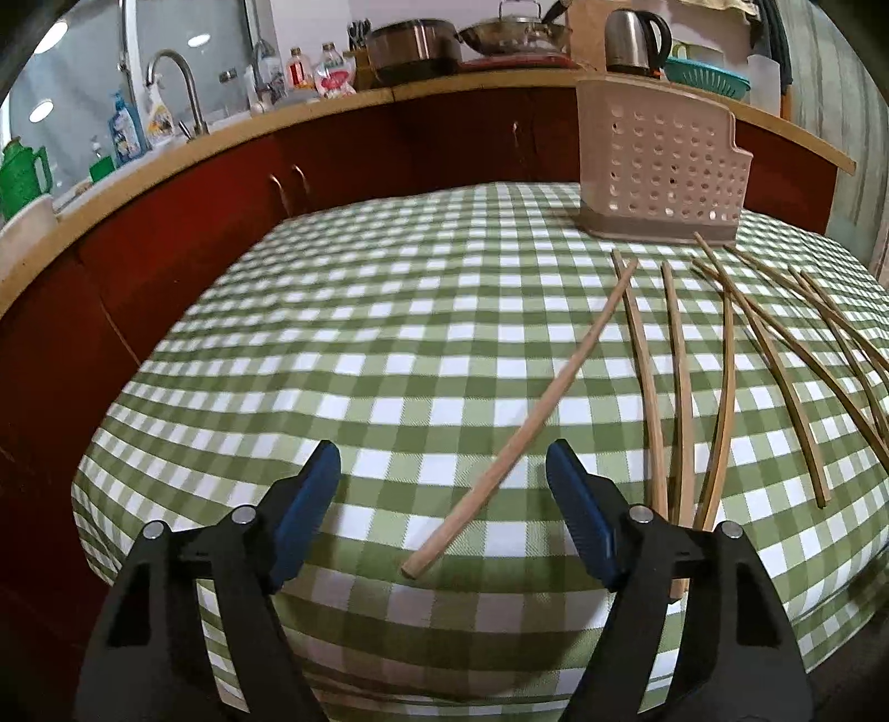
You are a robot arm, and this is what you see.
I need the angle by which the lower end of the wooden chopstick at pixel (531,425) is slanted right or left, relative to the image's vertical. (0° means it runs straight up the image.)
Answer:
left by 36°
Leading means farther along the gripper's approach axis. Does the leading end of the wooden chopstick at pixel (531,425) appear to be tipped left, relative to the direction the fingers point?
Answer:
no
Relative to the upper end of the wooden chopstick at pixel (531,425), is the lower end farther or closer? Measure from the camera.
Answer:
closer
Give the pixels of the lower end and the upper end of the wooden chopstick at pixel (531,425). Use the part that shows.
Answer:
(407,576) and (636,260)
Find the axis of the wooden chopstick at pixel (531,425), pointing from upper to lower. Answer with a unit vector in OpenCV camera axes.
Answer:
(-0.63, 0.59, -0.51)
